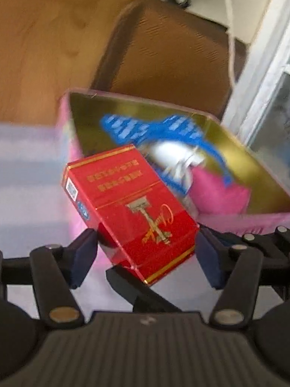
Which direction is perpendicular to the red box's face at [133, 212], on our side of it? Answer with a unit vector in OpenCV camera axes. [0.31, -0.59, -0.75]
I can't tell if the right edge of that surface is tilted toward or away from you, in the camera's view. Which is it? Away from me.
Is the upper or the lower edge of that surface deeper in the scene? The upper edge.
